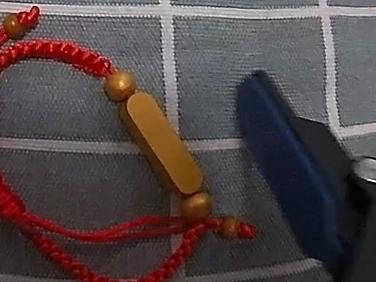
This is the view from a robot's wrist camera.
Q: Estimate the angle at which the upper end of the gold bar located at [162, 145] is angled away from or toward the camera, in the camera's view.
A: Toward the camera by 2°
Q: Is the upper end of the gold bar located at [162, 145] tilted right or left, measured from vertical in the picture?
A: Left
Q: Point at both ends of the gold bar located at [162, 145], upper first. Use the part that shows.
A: [130, 96] and [193, 193]
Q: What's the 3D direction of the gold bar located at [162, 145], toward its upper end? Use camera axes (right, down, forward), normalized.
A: x=-0.55, y=-0.83, z=-0.06
